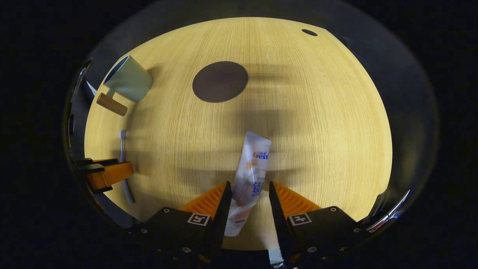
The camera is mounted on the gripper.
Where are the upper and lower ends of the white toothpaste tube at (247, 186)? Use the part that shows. (261, 133) and (230, 236)
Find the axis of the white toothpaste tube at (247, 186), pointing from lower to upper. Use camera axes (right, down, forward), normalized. (0.24, -0.96, 0.13)
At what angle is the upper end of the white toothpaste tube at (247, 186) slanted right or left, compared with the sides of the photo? Right by 17°.
